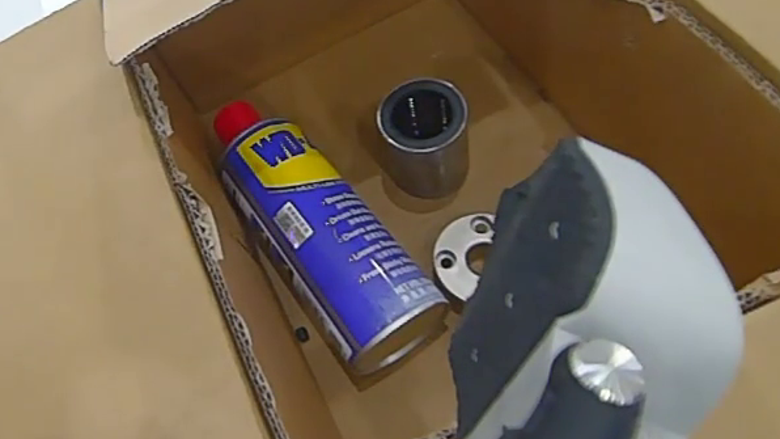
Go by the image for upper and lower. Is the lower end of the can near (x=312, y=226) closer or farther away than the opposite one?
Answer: closer
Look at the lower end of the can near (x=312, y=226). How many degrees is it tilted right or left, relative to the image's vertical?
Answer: right by 35°
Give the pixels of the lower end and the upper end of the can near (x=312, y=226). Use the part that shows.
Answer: (x=405, y=357) and (x=226, y=105)
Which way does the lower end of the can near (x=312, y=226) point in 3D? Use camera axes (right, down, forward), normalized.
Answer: [0.58, 0.73, -0.37]
